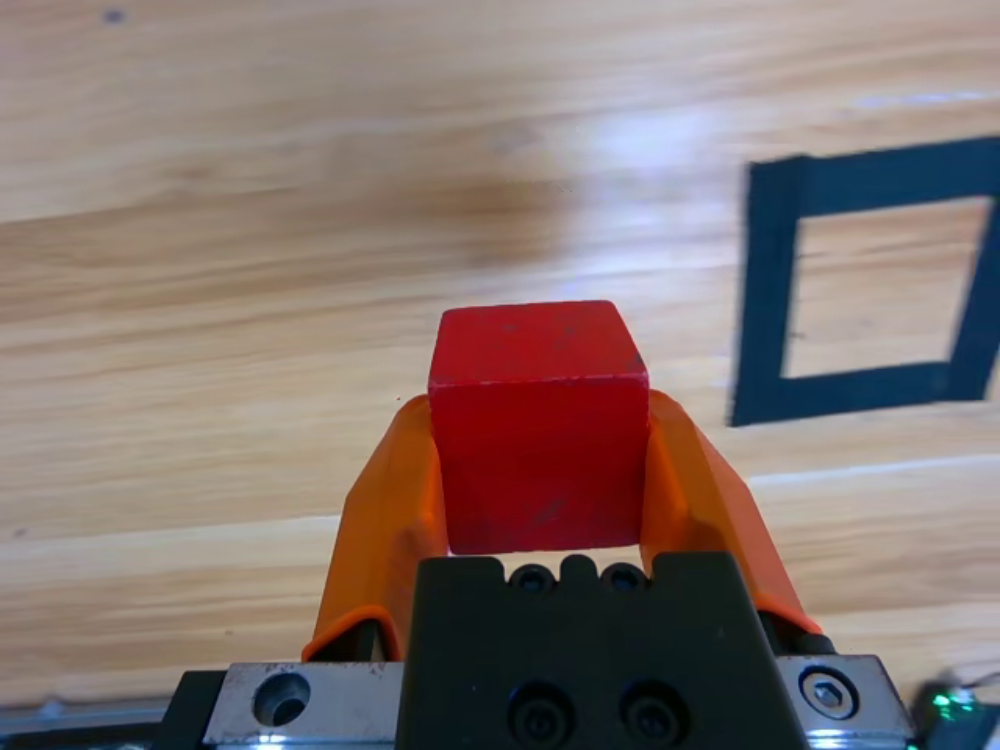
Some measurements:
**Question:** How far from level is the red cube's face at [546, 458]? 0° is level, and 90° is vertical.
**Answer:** 2°.

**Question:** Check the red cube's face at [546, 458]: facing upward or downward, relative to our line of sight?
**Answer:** Downward.

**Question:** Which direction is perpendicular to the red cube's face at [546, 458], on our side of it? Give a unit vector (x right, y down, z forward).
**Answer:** (-0.02, 0.45, -0.89)

